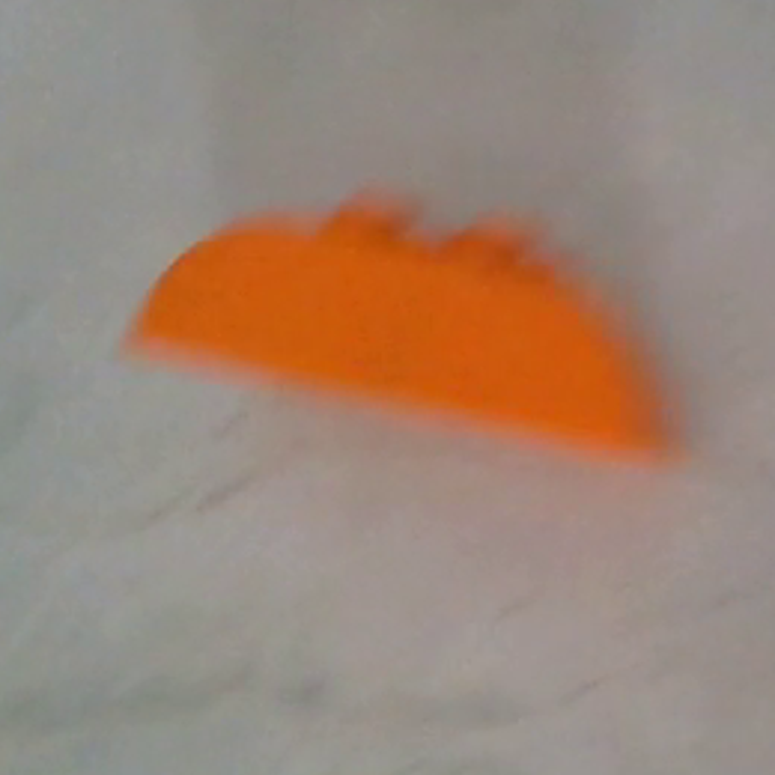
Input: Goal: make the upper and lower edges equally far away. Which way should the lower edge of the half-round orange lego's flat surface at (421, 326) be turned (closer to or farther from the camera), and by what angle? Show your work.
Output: Normal (right, down, forward): (-0.38, -0.08, -0.92)
Result: Turn it farther from the camera by 8°.
